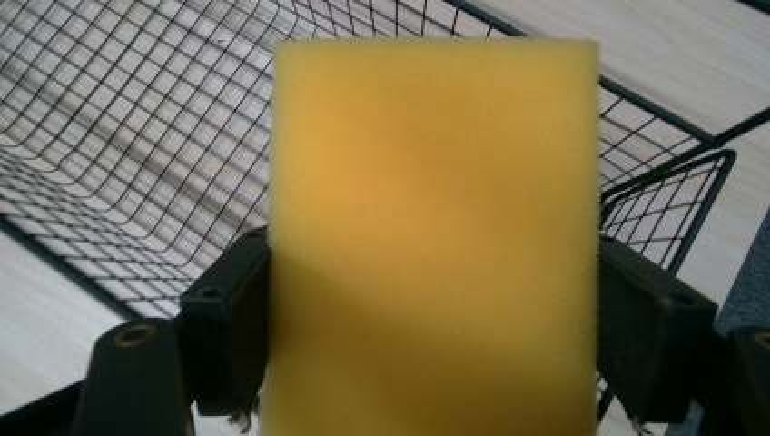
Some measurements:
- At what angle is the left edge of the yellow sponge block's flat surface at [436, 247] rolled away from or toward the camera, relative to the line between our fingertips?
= 2° away from the camera
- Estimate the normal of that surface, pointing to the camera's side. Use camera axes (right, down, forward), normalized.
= [-0.03, 0.04, -1.00]
